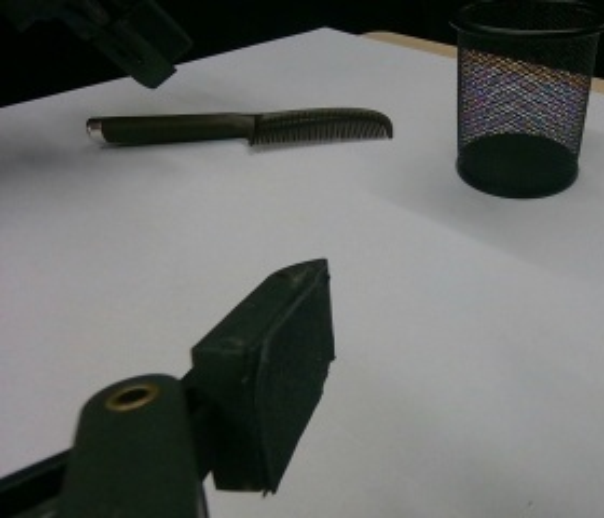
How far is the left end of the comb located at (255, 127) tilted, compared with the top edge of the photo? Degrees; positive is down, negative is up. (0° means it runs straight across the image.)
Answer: 2
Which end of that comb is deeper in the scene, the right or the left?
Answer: left
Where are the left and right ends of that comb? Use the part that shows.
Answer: (87, 132) and (391, 123)
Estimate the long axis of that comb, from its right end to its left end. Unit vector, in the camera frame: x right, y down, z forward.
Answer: [-0.97, 0.05, 0.22]
